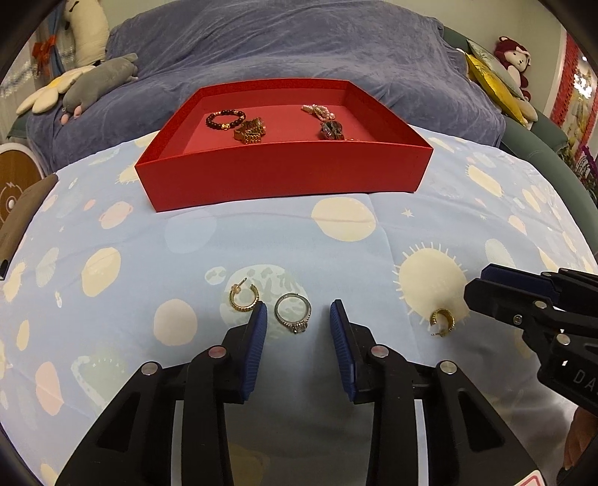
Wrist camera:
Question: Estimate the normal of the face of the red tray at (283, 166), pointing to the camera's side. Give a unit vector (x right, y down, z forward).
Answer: [0.14, 0.79, -0.60]

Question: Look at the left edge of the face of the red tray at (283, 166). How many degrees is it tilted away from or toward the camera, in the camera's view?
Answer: Toward by 6 deg.

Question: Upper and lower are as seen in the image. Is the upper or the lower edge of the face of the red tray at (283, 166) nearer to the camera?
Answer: Upper.

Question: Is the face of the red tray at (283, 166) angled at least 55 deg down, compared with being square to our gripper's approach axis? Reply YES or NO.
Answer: NO

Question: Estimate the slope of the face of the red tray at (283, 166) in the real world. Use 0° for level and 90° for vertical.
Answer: 90 deg.

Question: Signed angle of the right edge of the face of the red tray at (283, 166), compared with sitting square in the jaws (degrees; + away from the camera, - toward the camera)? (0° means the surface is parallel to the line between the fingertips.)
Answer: 8

